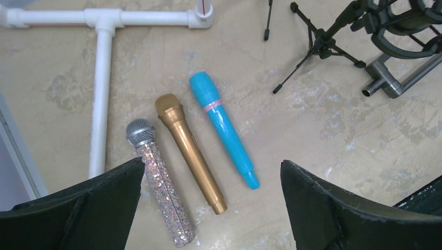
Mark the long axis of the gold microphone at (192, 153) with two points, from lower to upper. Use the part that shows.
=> (222, 212) and (162, 95)
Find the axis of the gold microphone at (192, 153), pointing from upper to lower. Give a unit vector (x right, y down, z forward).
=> [0.46, 0.89, -0.01]
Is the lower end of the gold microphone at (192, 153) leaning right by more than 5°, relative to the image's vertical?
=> Yep.
